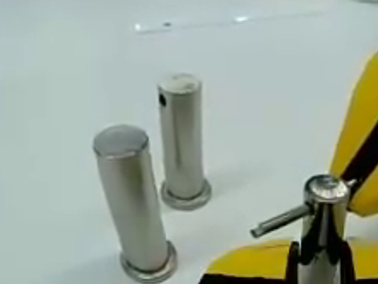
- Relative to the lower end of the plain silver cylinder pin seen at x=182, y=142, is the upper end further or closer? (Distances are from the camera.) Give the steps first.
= Ends: upper x=178, y=74; lower x=189, y=209
Axis, lower to upper (right, down, forward): x=-0.05, y=-0.81, z=-0.58
Result: Closer
